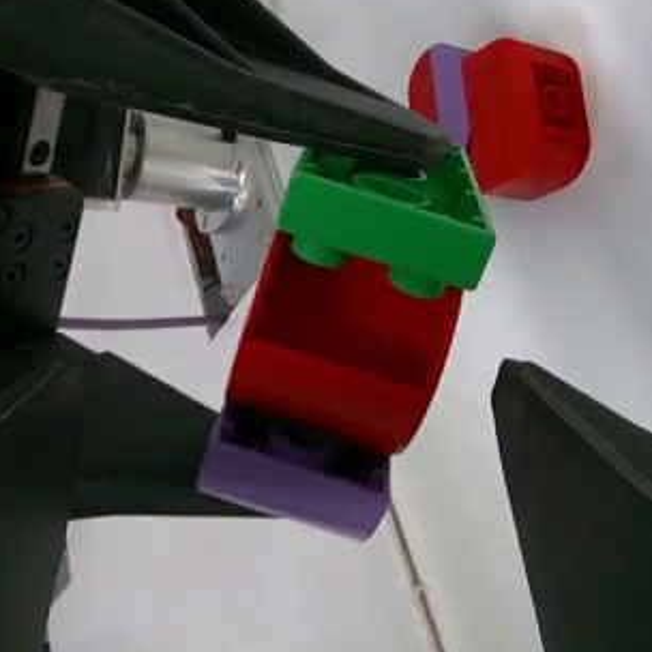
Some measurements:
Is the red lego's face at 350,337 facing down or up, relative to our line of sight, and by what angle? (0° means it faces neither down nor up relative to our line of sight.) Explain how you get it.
Normal (right, down, forward): [-0.01, 0.17, -0.98]
Result: 11 deg down
